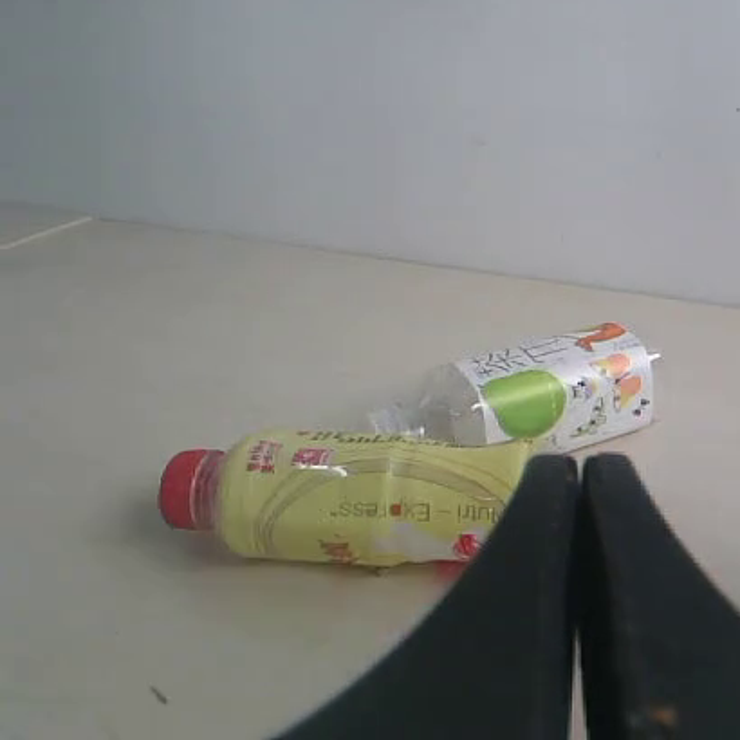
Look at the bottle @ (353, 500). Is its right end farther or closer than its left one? closer
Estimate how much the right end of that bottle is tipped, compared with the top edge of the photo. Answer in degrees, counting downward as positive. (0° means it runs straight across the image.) 0
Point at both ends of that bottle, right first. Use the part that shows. (528, 501) and (158, 501)
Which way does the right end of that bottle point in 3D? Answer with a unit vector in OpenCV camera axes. x=0.93, y=0.00, z=-0.36
